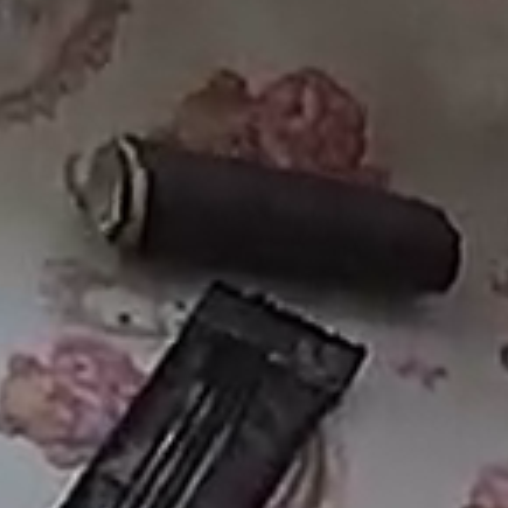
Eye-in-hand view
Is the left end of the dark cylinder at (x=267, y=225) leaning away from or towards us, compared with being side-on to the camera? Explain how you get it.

Ends: left (x=72, y=187); right (x=461, y=268)
Axis, right to left (right, down, forward): (-0.88, -0.19, -0.43)
Result: Towards.

